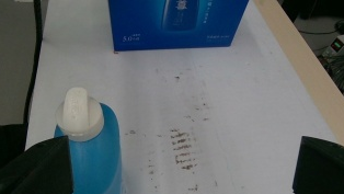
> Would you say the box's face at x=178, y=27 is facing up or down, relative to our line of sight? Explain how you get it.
Normal (right, down, forward): [0.17, 0.77, -0.62]
Result: down
